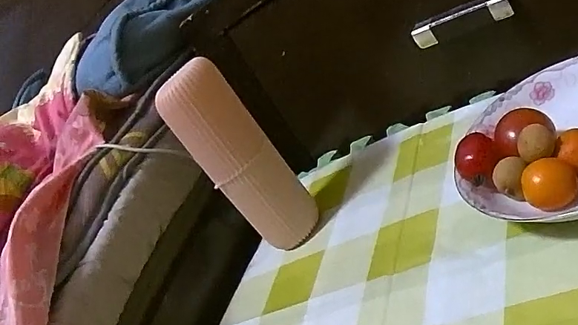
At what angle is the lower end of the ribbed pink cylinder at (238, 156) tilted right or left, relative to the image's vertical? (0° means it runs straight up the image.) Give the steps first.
Ends: lower (304, 240); upper (178, 70)
Result: 37 deg right
